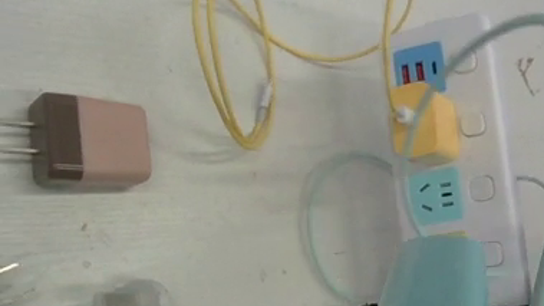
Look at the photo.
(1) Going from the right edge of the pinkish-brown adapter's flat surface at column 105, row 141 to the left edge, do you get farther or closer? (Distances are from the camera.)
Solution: Closer
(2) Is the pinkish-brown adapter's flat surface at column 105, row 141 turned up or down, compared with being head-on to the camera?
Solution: Up
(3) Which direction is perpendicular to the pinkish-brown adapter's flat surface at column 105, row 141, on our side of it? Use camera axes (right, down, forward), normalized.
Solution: (0.57, -0.24, -0.78)
